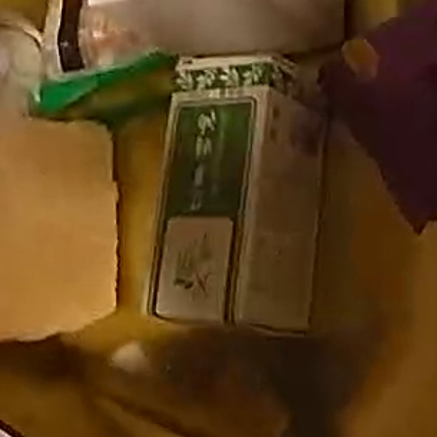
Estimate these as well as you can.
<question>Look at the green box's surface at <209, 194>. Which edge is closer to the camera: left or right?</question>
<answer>the right edge</answer>
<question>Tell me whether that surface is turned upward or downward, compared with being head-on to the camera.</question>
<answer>upward</answer>
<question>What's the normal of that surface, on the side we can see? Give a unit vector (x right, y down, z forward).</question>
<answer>x=-0.58, y=-0.20, z=-0.79</answer>
